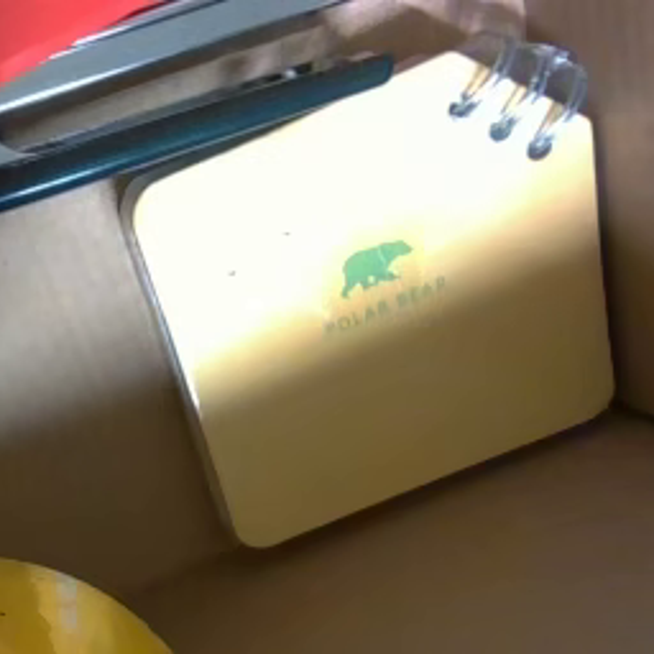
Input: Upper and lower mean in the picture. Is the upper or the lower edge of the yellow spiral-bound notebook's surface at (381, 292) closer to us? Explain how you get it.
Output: Normal (right, down, forward): (0.43, 0.31, -0.85)
Result: the upper edge
